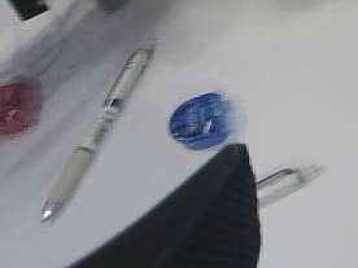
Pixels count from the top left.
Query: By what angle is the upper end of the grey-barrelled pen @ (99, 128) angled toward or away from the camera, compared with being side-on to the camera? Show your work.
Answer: Ends: upper (150, 43); lower (44, 222)
Axis, lower to upper (right, down, forward): [0.43, -0.89, 0.13]
Result: Away by 5 degrees.
